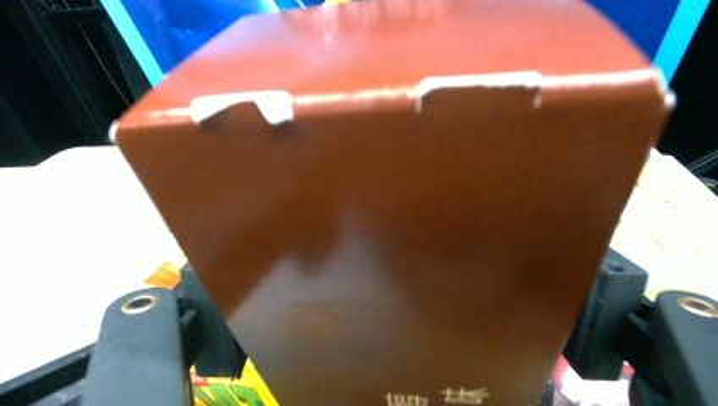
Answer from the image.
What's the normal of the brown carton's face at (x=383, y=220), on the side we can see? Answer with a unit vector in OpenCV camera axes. x=-0.10, y=0.61, z=-0.79
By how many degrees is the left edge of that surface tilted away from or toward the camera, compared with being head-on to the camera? Away from the camera by 4 degrees.
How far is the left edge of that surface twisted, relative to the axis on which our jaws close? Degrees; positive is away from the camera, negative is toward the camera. 6
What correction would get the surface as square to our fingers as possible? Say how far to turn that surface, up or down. Turn it up by 20 degrees.
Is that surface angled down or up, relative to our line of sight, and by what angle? Down by 40 degrees.
